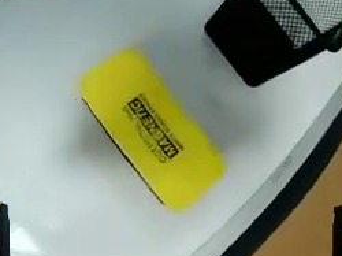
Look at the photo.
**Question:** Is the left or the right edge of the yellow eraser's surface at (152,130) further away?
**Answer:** the right edge

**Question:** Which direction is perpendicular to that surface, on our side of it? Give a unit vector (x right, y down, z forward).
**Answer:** [0.24, -0.13, -0.96]

